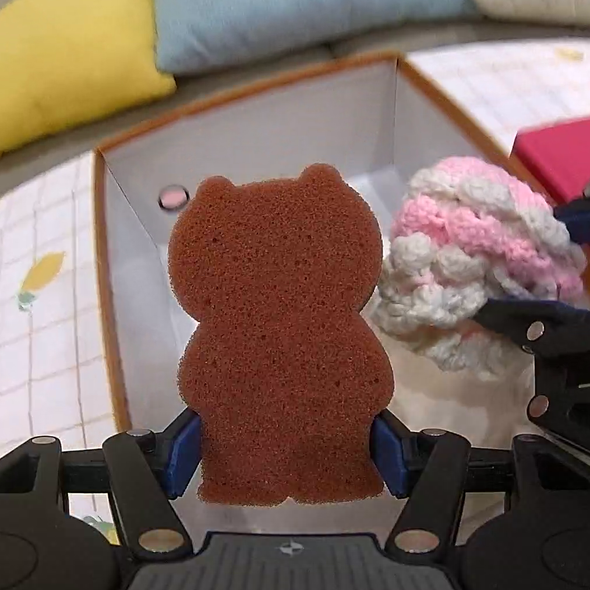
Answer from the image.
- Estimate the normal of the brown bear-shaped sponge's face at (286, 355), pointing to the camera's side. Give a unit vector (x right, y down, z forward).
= (0.01, 0.11, -0.99)
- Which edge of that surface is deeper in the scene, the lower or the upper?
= lower
